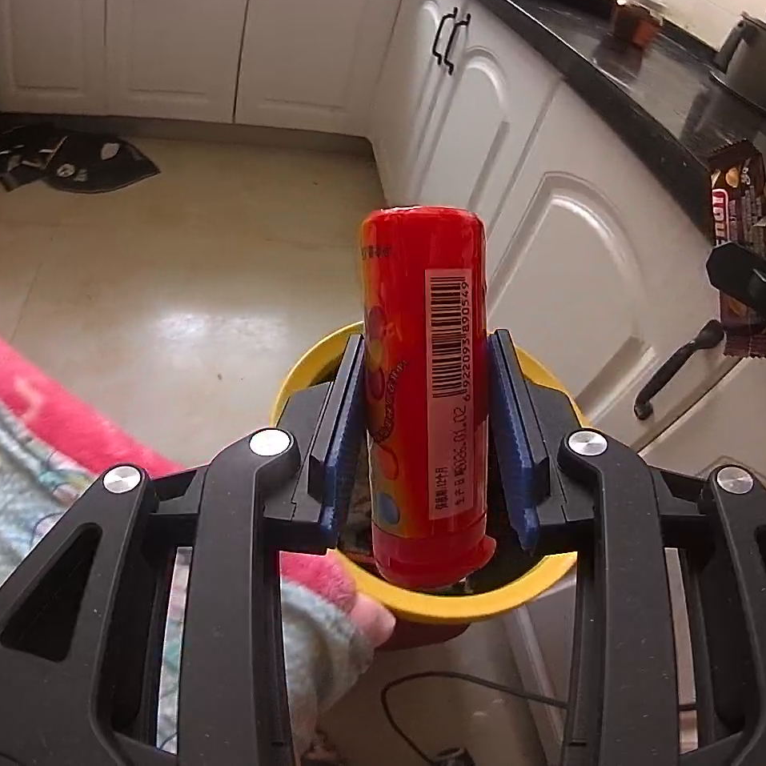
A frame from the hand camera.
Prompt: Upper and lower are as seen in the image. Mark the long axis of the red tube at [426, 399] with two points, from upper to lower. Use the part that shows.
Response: [422, 207] and [431, 588]

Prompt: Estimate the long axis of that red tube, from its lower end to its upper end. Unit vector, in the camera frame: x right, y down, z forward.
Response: [-0.03, -0.98, -0.18]

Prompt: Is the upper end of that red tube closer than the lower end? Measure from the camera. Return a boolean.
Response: True

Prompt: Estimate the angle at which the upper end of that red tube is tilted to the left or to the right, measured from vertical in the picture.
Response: Left by 1°.

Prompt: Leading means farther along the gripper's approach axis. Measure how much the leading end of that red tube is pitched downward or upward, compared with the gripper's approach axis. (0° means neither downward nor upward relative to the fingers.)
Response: Up by 68°.

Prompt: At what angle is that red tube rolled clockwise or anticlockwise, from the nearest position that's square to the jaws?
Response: Anticlockwise by 2°.

